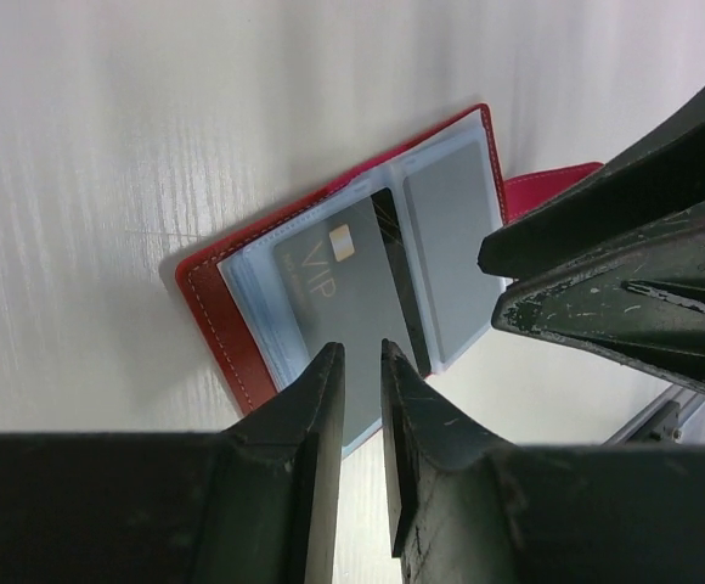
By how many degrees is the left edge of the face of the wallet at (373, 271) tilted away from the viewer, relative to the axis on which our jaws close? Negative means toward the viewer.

-41

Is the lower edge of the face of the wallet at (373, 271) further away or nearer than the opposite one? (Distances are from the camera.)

Further away.

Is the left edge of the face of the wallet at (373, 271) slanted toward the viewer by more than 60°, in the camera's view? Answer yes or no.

No.

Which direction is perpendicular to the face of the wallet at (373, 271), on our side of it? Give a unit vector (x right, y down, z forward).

[0.64, 0.17, -0.75]

